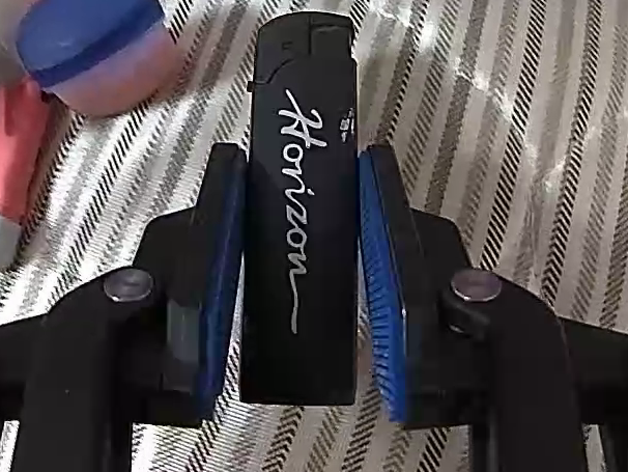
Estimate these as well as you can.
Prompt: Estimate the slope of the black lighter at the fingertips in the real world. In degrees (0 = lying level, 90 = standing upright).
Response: 2°

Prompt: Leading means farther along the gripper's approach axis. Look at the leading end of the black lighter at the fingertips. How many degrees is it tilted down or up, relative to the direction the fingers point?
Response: 45° up

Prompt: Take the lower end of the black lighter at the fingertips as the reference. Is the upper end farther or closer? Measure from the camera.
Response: Farther

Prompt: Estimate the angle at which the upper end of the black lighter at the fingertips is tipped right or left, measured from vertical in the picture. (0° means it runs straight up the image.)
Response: 2° right

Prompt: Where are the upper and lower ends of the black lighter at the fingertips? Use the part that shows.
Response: (310,13) and (294,404)

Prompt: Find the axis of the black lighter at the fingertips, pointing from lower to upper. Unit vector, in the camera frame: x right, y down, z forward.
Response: x=0.03, y=-0.99, z=0.16

